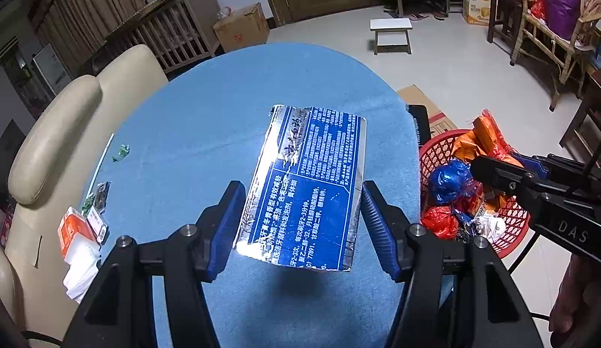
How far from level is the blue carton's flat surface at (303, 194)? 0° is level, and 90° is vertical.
26°
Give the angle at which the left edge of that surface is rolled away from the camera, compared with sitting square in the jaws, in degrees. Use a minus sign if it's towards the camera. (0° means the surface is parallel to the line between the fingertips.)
-7
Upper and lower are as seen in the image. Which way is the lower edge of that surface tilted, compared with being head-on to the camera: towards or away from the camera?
towards
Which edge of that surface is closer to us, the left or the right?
left
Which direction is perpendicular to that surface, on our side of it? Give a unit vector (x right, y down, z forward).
(0.14, -0.35, -0.93)
